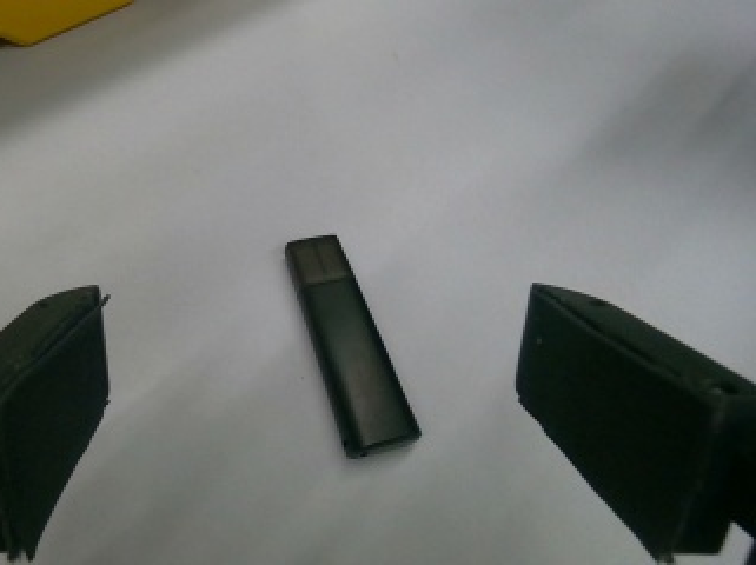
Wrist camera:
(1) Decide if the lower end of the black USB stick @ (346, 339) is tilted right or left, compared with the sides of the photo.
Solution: Right
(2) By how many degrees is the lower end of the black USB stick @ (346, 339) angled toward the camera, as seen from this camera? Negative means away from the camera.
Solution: 21
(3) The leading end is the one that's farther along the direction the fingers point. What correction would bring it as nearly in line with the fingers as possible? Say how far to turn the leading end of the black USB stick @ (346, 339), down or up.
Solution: Turn it 42 deg down
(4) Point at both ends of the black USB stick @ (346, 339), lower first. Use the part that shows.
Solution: (387, 449) and (308, 237)
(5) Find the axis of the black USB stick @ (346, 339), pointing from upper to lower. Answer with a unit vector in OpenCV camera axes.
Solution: [0.35, 0.84, -0.42]
